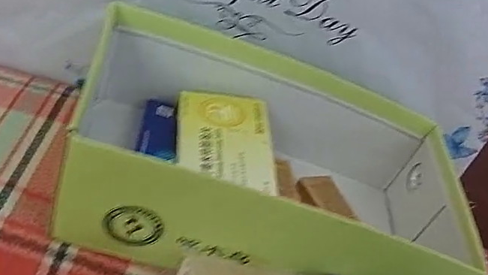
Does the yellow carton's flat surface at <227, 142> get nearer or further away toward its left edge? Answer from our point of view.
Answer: Nearer
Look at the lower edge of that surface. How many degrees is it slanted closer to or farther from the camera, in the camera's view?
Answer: 51° closer to the camera
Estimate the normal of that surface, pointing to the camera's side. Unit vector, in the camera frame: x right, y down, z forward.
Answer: (0.18, -0.78, -0.60)
